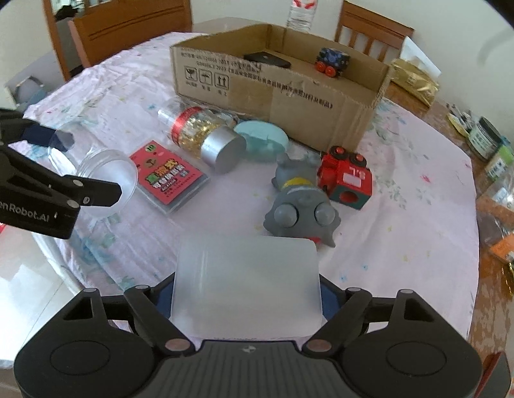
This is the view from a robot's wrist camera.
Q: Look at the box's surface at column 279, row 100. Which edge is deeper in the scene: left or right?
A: Left
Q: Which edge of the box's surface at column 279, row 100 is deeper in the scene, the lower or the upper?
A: Lower
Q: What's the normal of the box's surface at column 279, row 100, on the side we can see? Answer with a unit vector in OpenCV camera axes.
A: [-0.53, 0.65, -0.55]
